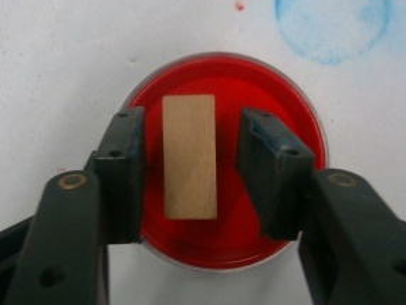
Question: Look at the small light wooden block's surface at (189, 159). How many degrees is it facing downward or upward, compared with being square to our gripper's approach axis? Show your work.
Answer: Normal (right, down, forward): [0.05, 0.04, -1.00]
Fingers: [-0.08, -0.30, 0.95]
Result: 15 degrees upward.

